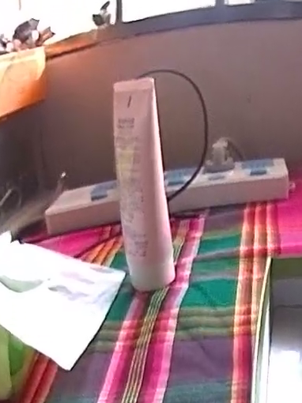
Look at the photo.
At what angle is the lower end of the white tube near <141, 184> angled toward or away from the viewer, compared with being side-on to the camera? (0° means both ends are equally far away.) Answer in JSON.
{"direction": "away", "degrees": 12}
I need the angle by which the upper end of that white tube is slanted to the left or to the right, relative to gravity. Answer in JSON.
{"direction": "right", "degrees": 1}
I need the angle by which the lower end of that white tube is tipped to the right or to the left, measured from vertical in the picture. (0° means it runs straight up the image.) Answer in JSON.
{"direction": "right", "degrees": 6}
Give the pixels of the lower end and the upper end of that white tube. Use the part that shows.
<155, 289> and <134, 79>
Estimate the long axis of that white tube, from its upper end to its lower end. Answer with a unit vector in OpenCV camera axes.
(0.15, 0.96, 0.24)
